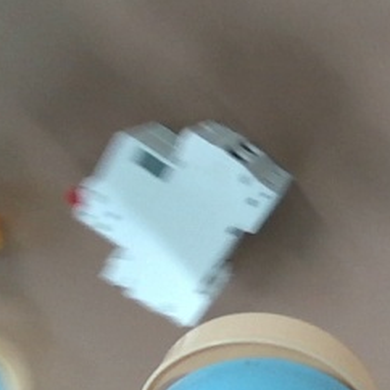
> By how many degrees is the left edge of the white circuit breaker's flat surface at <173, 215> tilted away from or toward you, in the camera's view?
22 degrees away.
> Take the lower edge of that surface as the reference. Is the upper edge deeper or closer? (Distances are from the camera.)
Closer.
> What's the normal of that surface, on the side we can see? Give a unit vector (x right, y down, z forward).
x=-0.33, y=0.23, z=-0.92
